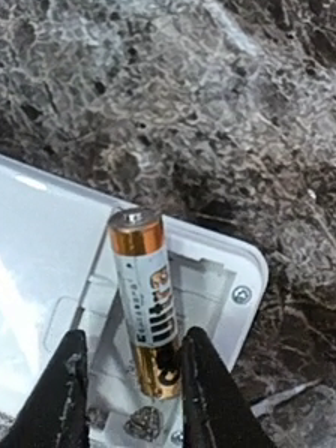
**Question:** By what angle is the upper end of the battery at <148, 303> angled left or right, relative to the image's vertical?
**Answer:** Left by 9 deg.

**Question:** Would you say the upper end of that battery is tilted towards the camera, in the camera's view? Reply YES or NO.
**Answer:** YES

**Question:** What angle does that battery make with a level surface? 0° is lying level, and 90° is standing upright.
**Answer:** 15 deg.

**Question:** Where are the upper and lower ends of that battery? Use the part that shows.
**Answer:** <133, 208> and <163, 399>

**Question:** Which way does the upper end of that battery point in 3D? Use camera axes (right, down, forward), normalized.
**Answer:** (-0.12, -0.92, -0.38)

